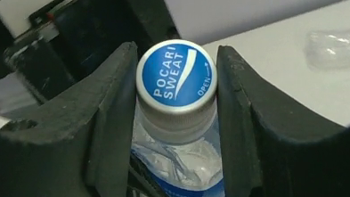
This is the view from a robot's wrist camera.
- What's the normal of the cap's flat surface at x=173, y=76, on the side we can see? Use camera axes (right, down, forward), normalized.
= (-0.16, -0.23, -0.96)
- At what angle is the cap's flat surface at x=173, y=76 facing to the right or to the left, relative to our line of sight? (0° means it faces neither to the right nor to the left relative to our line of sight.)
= to the left by 10°
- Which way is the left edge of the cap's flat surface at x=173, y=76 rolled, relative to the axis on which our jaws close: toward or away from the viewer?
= away from the viewer
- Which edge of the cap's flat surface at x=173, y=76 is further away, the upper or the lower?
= the upper edge
